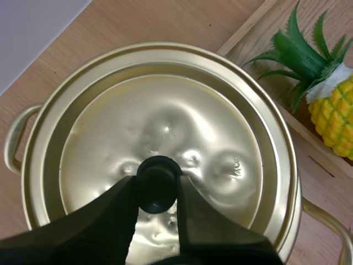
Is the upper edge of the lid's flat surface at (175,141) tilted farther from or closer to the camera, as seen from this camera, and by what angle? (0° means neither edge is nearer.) Closer by 2 degrees.
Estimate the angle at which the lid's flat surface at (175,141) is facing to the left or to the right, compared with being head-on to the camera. Left by 3 degrees.
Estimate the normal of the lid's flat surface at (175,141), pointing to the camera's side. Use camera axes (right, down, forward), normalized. x=-0.04, y=0.00, z=-1.00
